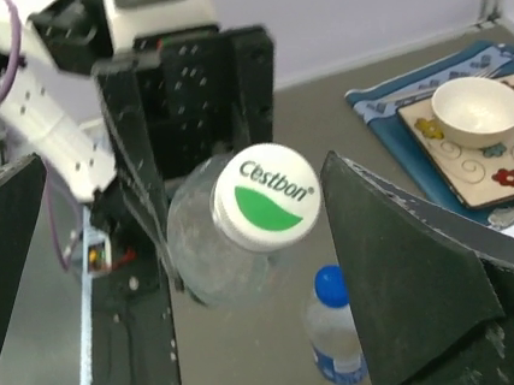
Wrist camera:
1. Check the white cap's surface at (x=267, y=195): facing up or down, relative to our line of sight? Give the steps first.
Normal (right, down, forward): [0.27, -0.23, -0.93]
Result: up
